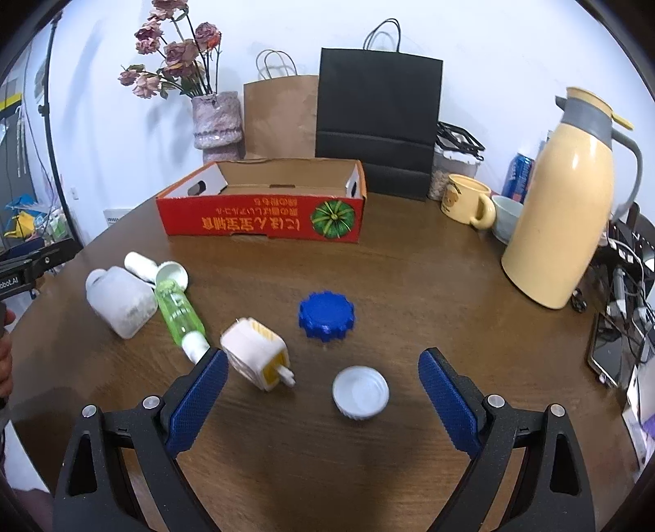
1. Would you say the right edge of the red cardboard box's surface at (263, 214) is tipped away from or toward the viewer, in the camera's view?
Toward
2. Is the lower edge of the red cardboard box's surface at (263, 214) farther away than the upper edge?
Yes
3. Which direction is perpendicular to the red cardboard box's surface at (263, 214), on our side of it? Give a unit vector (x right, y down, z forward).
[-0.08, 0.64, -0.76]
